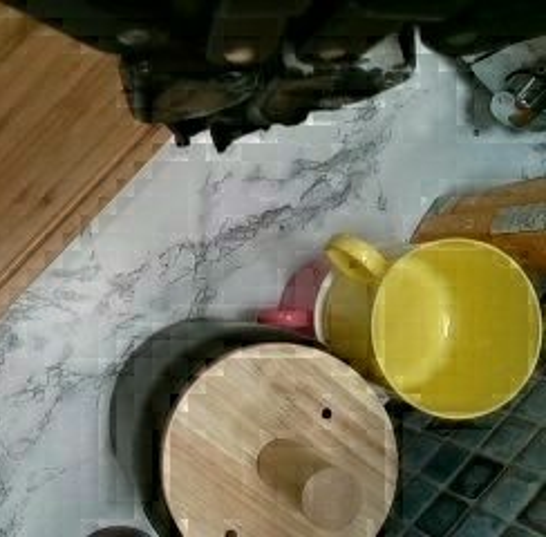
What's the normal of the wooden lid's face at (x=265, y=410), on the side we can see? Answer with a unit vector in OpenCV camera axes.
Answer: [0.37, -0.05, -0.93]
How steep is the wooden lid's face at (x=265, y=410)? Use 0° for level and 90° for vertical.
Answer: 3 degrees.
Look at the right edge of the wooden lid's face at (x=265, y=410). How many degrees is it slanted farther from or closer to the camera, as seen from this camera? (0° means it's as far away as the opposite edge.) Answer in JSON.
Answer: {"direction": "farther", "degrees": 21}
